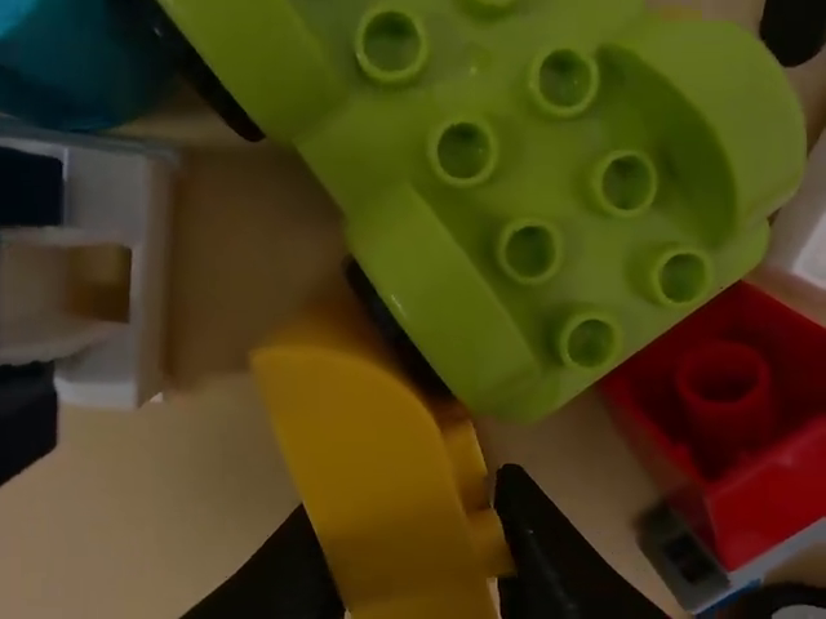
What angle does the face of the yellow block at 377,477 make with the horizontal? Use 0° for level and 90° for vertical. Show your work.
Normal (right, down, forward): [-0.07, 0.20, -0.98]
Up: [0.07, 0.17, -0.98]
Result: 8°

